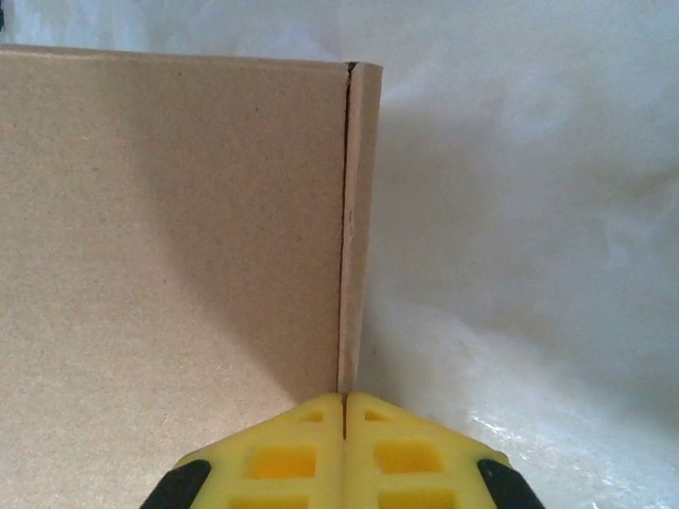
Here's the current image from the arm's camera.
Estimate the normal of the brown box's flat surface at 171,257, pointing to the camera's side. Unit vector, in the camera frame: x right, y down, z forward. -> x=0.00, y=0.32, z=-0.95
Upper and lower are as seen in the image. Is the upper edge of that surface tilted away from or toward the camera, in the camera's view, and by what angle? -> Toward by 20°
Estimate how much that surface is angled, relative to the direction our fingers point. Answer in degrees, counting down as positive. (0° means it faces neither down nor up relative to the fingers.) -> -7
